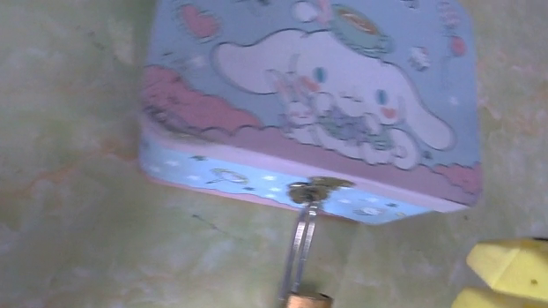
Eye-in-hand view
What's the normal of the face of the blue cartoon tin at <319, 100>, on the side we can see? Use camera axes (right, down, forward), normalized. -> (0.40, -0.33, -0.85)
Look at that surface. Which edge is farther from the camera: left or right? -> Right
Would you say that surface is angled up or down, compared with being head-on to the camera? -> Up
